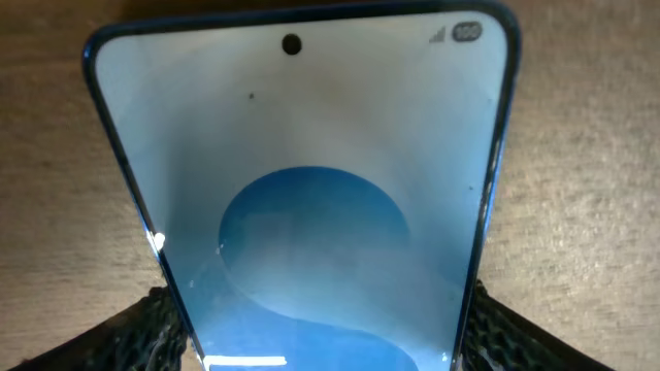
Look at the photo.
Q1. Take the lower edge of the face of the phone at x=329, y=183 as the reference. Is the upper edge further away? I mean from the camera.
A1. no

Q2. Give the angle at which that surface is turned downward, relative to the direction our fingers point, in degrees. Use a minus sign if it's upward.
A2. 1

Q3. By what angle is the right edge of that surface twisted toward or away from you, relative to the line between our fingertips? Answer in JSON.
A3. {"direction": "toward", "degrees": 1}

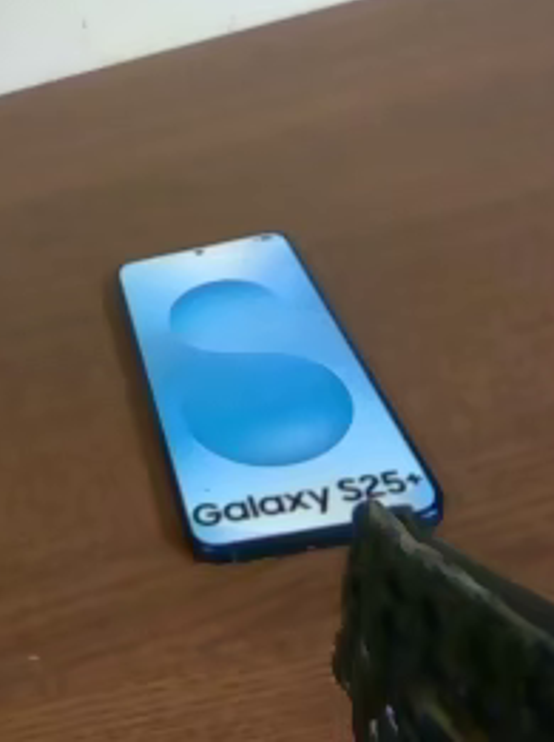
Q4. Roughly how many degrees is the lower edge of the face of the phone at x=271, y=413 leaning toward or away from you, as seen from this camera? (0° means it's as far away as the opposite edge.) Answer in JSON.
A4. {"direction": "toward", "degrees": 46}

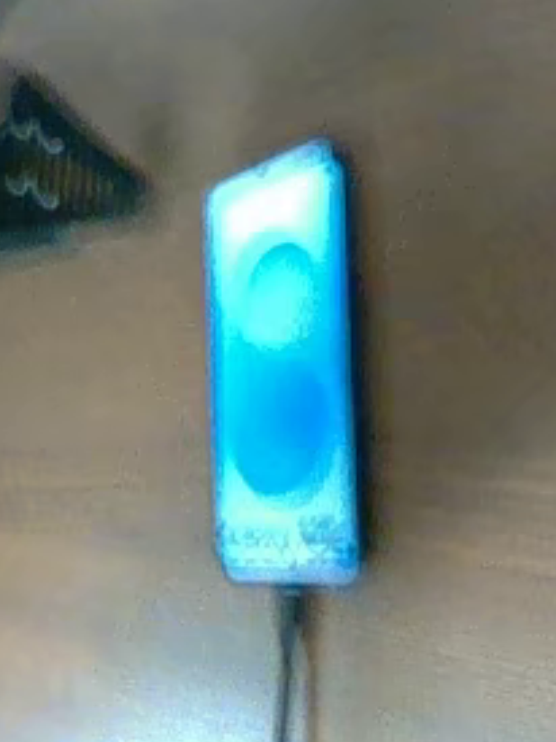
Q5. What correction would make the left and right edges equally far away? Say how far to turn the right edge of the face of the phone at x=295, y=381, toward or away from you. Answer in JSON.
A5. {"turn": "away", "degrees": 45}

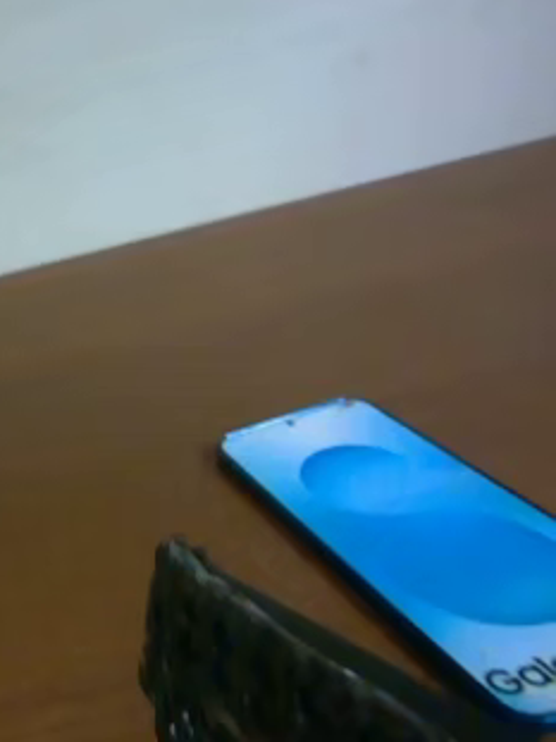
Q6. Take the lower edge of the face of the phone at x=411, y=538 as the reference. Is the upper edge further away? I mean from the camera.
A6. yes

